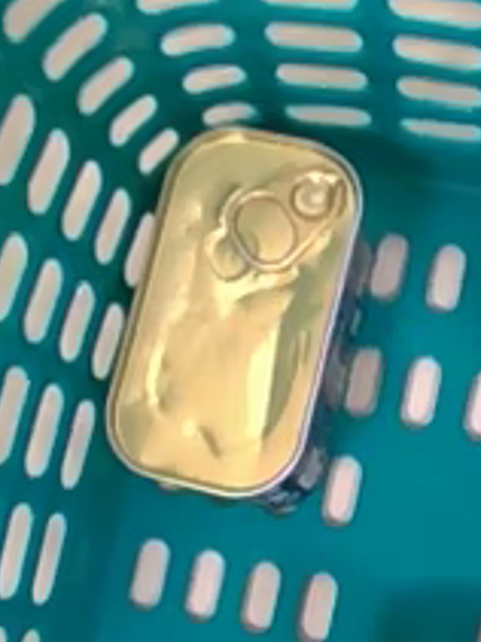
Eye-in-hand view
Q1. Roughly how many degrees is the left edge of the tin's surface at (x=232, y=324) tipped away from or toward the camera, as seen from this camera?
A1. 12 degrees away.

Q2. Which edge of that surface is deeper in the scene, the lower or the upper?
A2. Upper.

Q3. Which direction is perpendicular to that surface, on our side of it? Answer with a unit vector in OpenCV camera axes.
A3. x=-0.20, y=-0.27, z=-0.94

